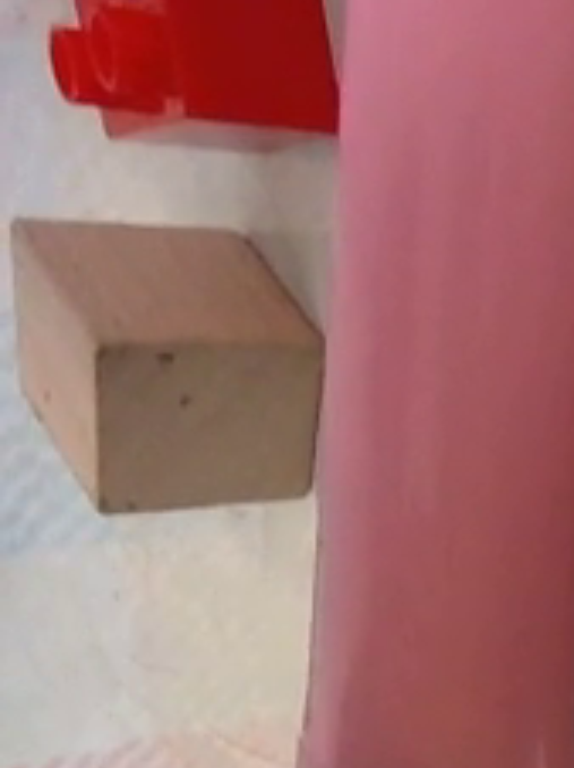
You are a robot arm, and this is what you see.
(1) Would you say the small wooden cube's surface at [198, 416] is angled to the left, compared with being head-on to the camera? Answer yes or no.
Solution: No
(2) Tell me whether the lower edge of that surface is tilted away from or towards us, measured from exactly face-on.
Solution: Away
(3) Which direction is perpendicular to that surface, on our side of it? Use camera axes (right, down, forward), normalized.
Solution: [0.36, 0.55, -0.76]
